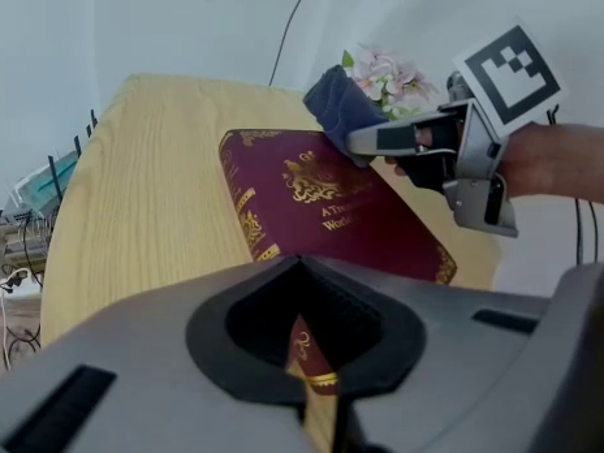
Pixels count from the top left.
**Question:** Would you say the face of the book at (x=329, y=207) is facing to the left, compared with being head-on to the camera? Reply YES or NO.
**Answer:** NO

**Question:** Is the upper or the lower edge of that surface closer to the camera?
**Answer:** the lower edge

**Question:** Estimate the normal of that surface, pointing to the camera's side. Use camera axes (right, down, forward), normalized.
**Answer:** [0.29, -0.53, -0.80]

